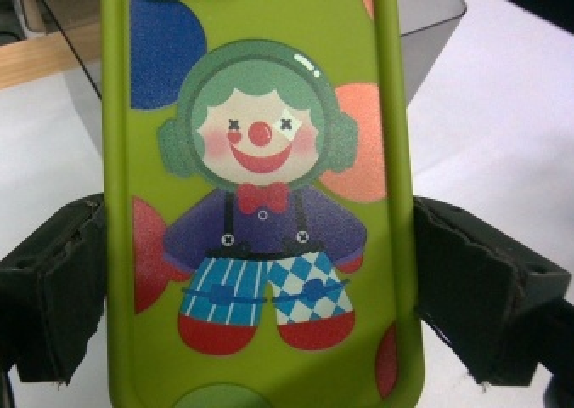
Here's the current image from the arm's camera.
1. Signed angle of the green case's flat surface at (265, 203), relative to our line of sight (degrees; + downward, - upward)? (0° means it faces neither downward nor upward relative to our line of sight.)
-4
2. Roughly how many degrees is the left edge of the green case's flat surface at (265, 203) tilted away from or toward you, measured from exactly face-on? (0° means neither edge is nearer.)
9° toward
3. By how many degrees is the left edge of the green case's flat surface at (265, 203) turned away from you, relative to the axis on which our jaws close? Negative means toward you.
-2
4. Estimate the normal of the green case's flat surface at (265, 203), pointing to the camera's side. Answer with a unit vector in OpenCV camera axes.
(0.21, -0.07, -0.98)
